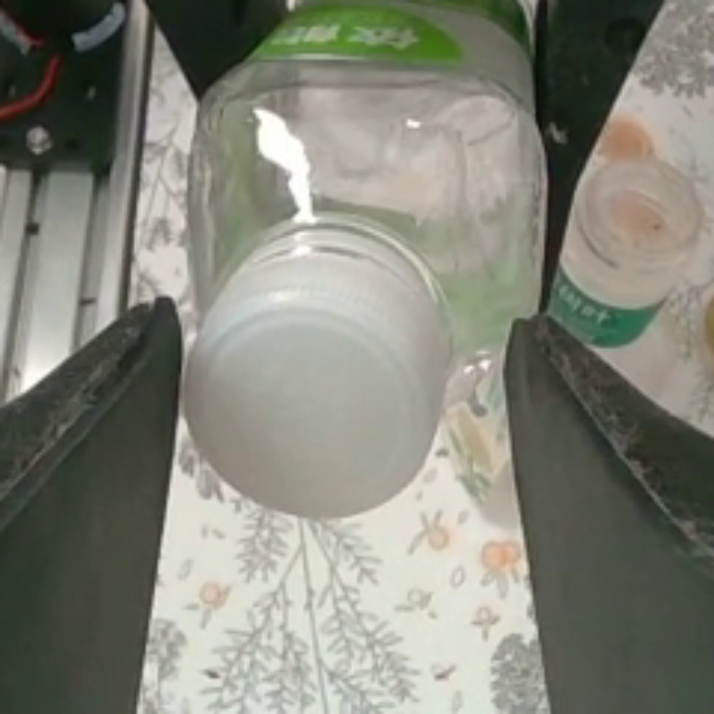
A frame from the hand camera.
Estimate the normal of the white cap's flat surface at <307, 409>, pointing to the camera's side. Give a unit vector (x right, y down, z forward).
x=-0.08, y=0.49, z=-0.87
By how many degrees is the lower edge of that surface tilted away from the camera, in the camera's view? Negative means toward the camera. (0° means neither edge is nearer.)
32
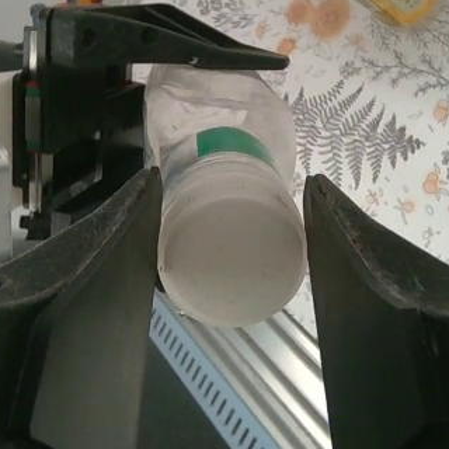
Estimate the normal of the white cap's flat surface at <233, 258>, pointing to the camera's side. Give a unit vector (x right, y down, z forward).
x=0.02, y=0.41, z=-0.91
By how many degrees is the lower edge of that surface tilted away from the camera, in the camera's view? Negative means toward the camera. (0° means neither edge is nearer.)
27
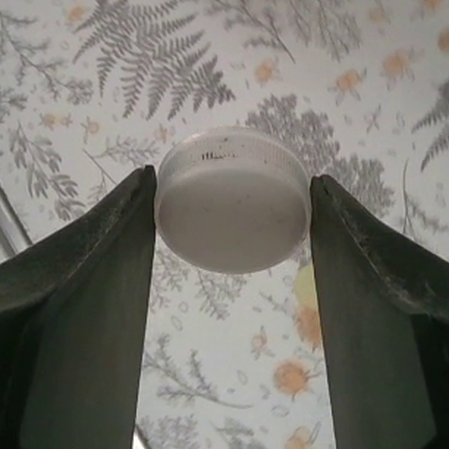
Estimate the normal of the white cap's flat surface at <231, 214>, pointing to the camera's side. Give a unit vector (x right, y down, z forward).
x=-0.01, y=0.70, z=-0.72
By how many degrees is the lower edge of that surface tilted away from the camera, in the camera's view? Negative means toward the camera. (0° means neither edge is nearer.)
43
